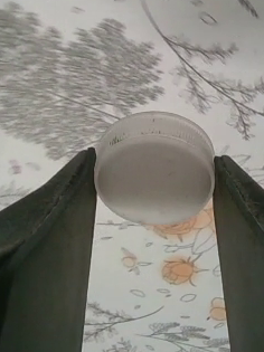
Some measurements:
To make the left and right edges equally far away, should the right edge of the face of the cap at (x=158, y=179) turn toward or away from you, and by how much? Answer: 0°
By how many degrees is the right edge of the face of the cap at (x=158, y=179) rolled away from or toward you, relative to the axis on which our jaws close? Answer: 0°
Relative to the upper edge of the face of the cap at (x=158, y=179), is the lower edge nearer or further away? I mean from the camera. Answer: further away
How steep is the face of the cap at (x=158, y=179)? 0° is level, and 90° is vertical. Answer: 13°
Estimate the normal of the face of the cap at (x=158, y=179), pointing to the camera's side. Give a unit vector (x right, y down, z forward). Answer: [-0.05, 0.64, -0.77]
